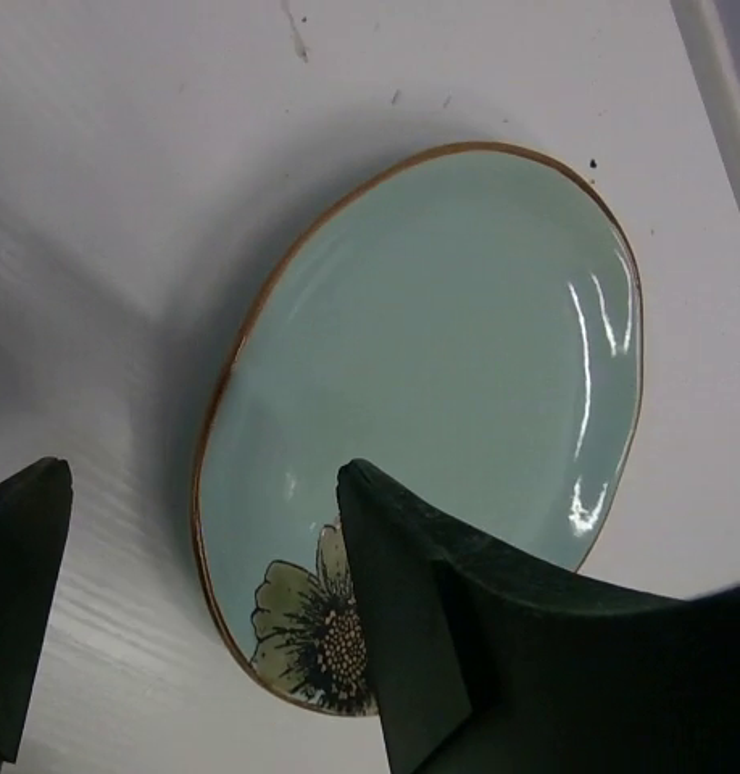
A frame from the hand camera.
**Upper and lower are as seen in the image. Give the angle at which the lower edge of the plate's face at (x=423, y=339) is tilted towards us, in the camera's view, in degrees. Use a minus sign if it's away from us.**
-14

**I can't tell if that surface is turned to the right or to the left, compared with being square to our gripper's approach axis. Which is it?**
Right.

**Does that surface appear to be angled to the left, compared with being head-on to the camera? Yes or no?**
No.

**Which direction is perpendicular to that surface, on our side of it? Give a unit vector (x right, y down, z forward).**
[0.61, 0.24, -0.76]

